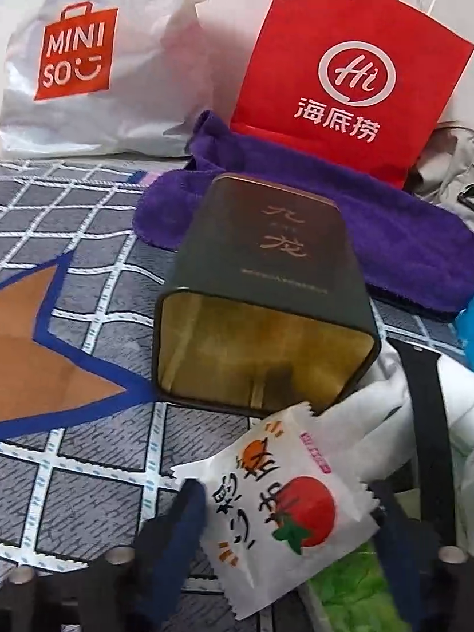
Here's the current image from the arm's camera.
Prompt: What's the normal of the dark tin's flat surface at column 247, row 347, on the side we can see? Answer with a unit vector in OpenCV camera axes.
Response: x=-0.09, y=0.65, z=-0.75

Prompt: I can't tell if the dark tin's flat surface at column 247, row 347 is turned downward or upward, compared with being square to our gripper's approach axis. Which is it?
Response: Down

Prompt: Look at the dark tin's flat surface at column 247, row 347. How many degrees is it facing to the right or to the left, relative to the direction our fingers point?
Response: 0°

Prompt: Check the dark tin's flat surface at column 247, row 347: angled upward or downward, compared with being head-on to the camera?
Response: Down

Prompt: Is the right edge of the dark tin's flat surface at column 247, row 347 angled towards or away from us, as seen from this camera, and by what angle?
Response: Towards by 6°

